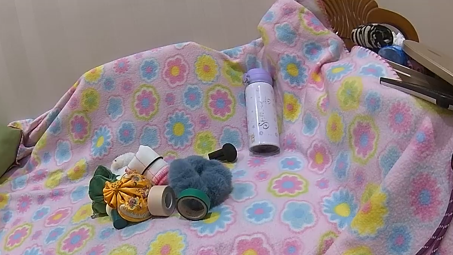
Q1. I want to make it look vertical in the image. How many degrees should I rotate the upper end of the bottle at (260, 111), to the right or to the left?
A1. turn it right by 6°

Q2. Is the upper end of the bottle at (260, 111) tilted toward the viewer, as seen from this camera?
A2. nope

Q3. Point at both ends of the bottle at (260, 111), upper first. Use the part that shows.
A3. (255, 68) and (264, 155)

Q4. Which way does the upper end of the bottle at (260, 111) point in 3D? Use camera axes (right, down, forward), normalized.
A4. x=-0.05, y=-0.91, z=0.41

